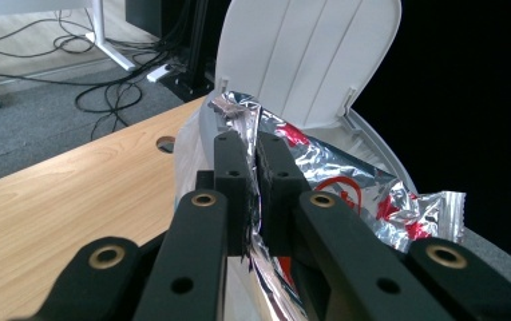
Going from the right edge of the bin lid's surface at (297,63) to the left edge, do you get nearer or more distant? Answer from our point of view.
Nearer

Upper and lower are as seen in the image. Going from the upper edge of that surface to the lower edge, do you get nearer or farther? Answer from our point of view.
Farther

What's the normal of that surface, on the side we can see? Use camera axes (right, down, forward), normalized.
x=0.33, y=0.68, z=-0.66

